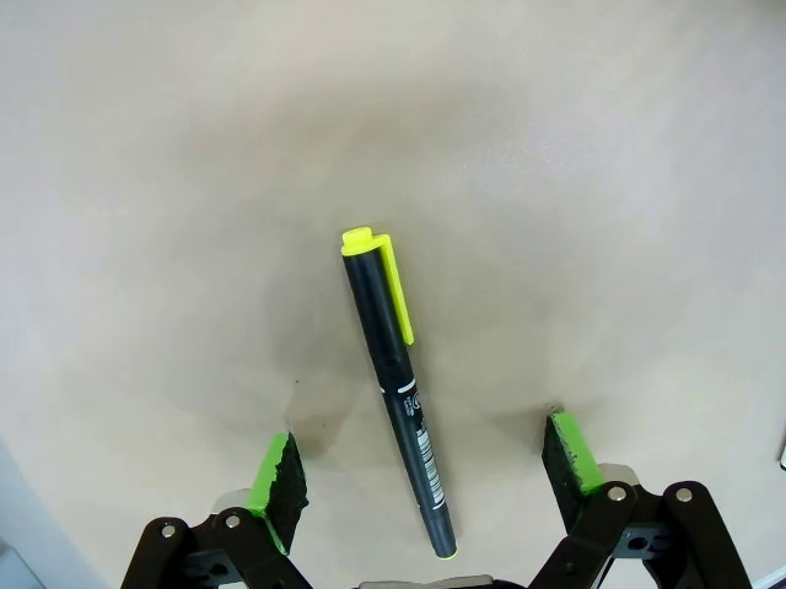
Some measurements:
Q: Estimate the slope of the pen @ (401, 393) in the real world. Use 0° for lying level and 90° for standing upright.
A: 1°
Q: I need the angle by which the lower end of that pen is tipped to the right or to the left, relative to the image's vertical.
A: To the right by 14°
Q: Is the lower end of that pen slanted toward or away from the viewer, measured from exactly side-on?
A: Away from the viewer
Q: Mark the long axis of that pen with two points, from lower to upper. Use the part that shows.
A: (444, 559) and (359, 228)
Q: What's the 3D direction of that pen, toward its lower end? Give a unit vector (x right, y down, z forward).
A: [0.22, 0.93, 0.29]
